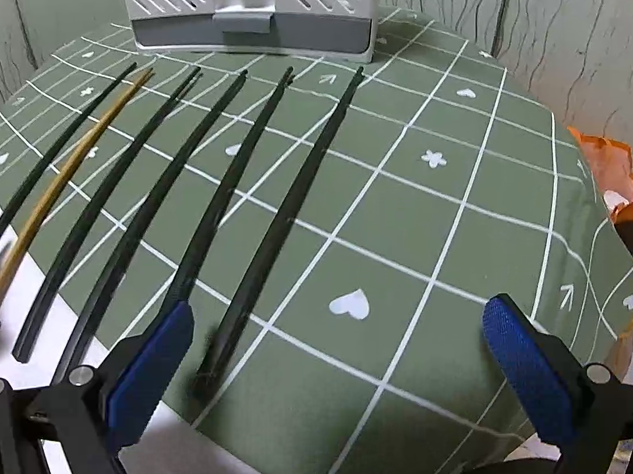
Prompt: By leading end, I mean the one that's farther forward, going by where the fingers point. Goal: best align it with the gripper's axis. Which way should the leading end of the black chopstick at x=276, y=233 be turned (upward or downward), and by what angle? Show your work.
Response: Ends: upper x=363, y=68; lower x=197, y=400
Axis, lower to upper (right, down, forward): x=0.32, y=-0.77, z=0.56
Fingers: x=0.05, y=-0.35, z=0.94
Result: turn it downward by 33°

